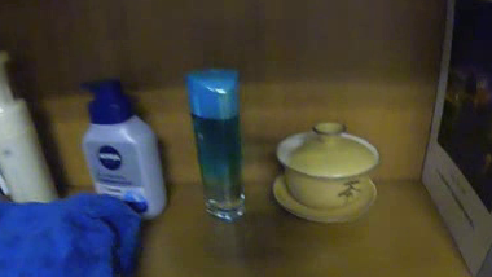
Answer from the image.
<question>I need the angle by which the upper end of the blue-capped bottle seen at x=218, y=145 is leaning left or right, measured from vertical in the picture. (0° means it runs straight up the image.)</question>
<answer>5 degrees left.</answer>
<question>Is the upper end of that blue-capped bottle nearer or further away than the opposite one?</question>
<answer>Nearer.</answer>
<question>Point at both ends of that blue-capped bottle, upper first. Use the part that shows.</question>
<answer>x=212, y=69 and x=225, y=221</answer>
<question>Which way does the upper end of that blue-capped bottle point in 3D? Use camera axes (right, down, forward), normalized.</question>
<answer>x=-0.03, y=-0.86, z=-0.51</answer>
